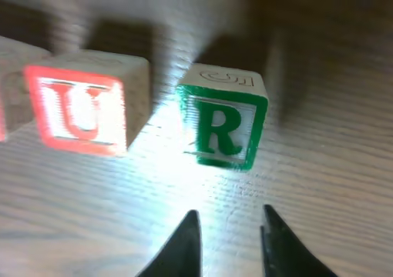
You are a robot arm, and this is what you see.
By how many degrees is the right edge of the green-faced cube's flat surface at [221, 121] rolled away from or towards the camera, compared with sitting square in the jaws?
2° towards.
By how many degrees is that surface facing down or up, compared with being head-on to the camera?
23° down.
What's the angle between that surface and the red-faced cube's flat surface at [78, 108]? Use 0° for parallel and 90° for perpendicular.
2°.
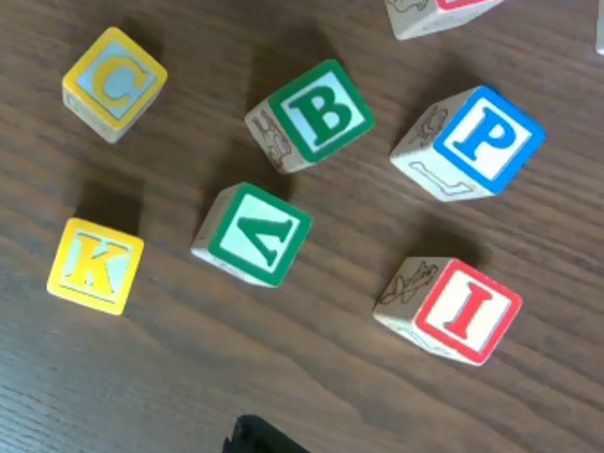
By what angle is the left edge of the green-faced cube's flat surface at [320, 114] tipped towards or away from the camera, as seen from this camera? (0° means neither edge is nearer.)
22° towards.
